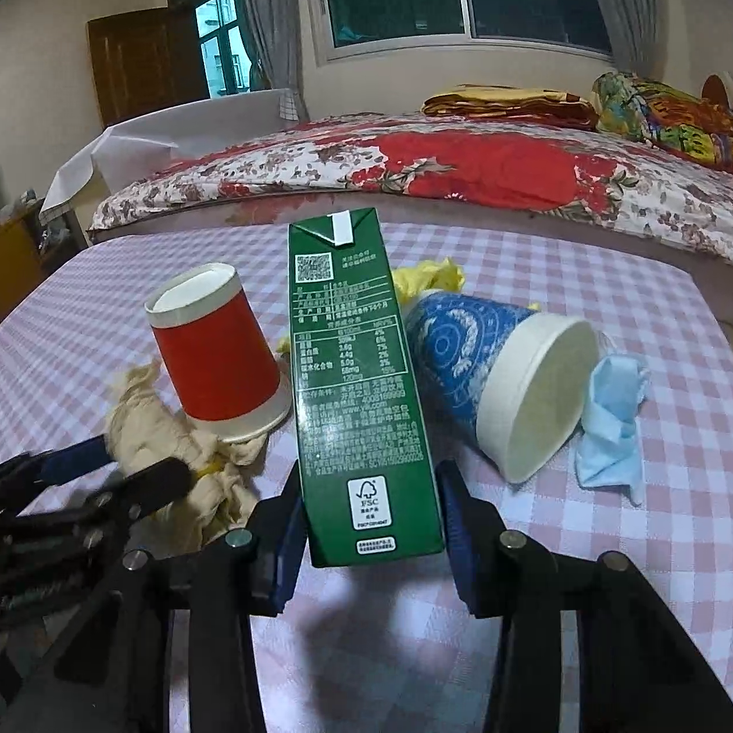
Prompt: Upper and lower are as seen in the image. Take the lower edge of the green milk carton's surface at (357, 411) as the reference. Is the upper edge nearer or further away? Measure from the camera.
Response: Further away

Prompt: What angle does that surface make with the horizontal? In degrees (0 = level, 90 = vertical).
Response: 24°

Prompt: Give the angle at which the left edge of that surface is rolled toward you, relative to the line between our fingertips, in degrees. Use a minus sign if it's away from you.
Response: -6

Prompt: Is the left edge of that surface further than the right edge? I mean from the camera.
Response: Yep

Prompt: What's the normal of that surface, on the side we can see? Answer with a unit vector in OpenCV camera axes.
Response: (-0.12, -0.39, -0.91)

